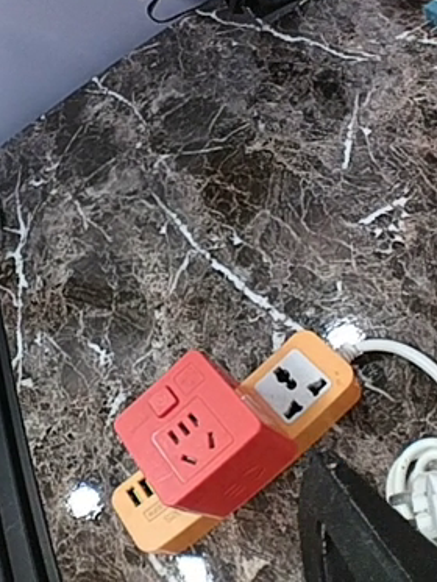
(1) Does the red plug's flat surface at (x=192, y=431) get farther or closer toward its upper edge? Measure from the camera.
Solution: Farther
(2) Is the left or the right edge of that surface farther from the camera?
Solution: The left edge
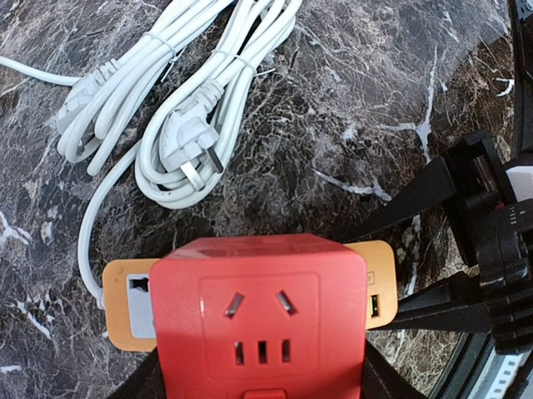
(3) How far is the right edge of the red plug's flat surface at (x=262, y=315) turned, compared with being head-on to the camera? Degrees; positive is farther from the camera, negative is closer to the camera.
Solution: 3
